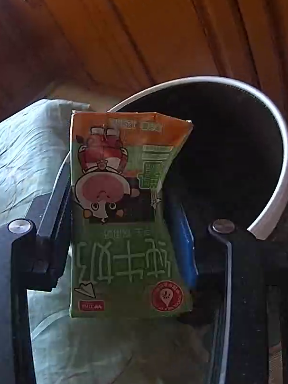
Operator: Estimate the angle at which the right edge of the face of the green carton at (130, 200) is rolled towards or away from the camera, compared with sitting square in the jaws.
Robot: Away by 1°
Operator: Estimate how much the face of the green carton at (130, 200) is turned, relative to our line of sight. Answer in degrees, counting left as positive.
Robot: -3
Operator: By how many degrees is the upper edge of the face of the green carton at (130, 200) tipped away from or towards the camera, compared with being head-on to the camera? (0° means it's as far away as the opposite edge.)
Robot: Towards by 5°
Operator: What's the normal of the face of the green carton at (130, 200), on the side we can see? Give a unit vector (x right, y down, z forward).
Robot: [0.10, 0.06, -0.99]
